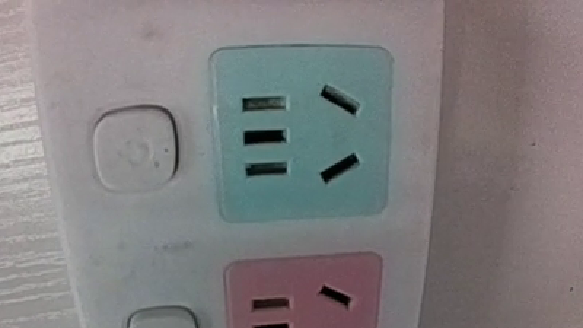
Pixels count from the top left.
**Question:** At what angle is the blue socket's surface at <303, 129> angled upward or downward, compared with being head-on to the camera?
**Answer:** 8 degrees down

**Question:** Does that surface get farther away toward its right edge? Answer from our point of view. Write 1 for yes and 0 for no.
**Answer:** 1

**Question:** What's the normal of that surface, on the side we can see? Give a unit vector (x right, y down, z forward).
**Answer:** (0.19, 0.21, -0.96)

